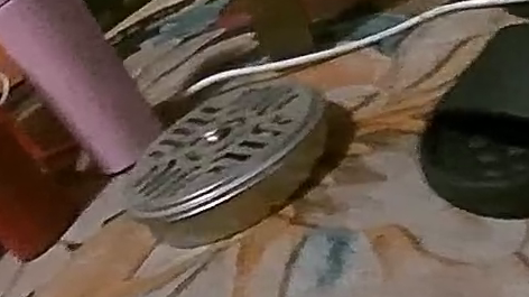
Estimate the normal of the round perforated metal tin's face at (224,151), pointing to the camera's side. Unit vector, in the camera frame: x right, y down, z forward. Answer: (-0.42, -0.78, -0.47)
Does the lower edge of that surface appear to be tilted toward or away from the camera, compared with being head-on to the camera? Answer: toward
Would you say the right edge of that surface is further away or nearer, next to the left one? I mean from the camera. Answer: nearer
